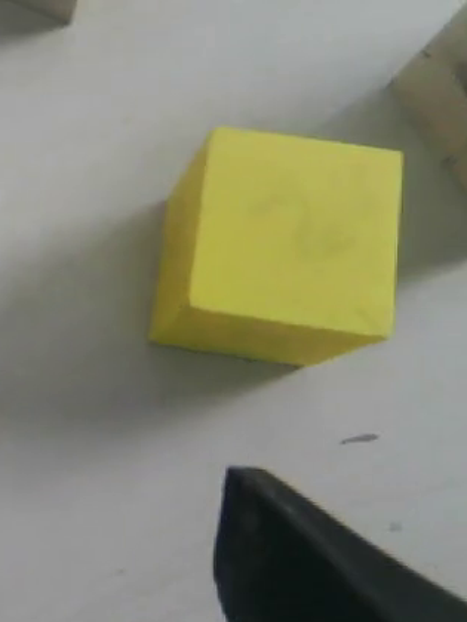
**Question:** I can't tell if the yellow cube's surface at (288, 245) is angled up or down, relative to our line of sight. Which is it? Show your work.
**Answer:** Normal (right, down, forward): x=0.30, y=-0.24, z=-0.92
Result: Up.

